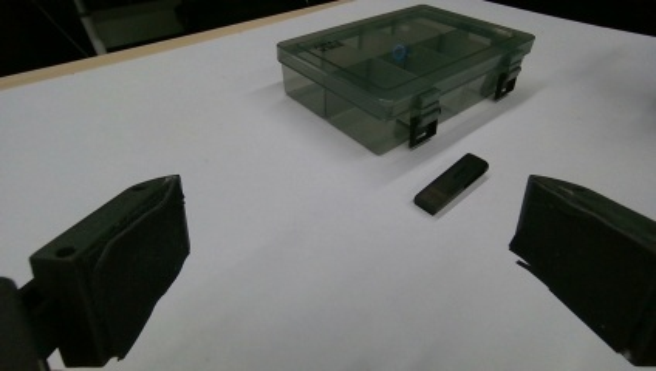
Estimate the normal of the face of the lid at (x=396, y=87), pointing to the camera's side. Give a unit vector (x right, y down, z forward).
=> [0.01, -0.76, -0.65]
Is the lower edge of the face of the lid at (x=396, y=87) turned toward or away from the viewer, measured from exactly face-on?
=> toward
